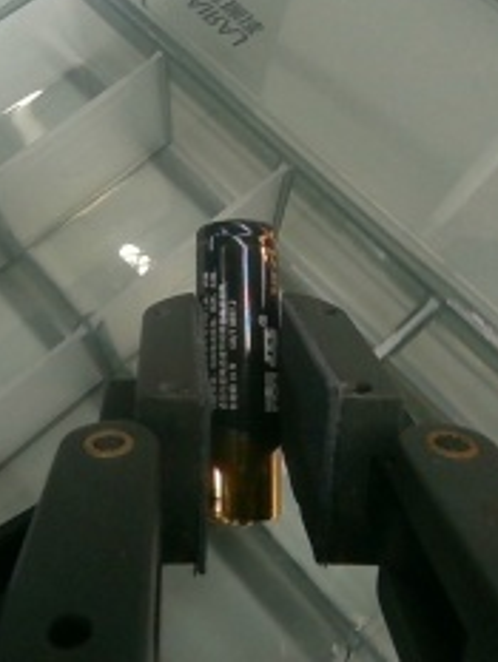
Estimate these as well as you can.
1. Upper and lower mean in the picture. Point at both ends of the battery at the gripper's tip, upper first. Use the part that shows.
[239, 221] and [247, 524]
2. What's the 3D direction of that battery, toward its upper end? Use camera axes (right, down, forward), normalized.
[-0.03, -1.00, 0.05]
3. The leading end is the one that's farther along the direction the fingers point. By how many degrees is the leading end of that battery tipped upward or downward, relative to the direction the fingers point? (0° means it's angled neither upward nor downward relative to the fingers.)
Up by 68 degrees.
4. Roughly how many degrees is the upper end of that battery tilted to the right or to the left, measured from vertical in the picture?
Left by 2 degrees.
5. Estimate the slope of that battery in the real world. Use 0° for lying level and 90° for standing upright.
15 degrees.
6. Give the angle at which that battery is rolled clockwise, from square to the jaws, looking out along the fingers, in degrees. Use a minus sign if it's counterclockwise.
-2
